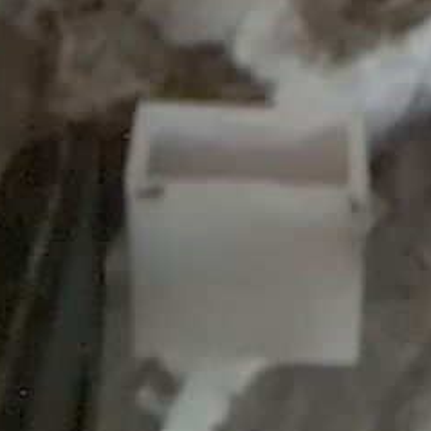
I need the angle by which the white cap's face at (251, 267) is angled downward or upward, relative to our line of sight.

49° downward.

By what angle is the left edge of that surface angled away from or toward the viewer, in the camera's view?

5° away from the viewer.

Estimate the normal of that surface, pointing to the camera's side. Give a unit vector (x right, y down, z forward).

x=-0.08, y=0.74, z=-0.67

